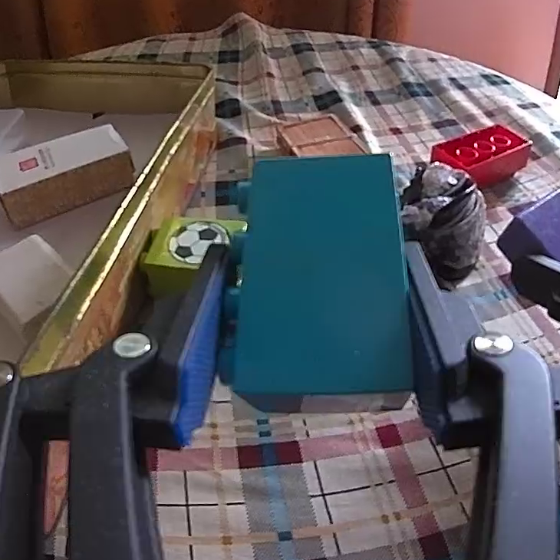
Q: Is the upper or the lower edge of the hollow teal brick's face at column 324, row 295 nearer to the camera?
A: Lower.
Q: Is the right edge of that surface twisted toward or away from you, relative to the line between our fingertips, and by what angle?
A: 5° toward.
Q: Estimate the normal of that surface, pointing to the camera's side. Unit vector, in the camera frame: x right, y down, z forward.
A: (-0.12, -0.39, -0.91)
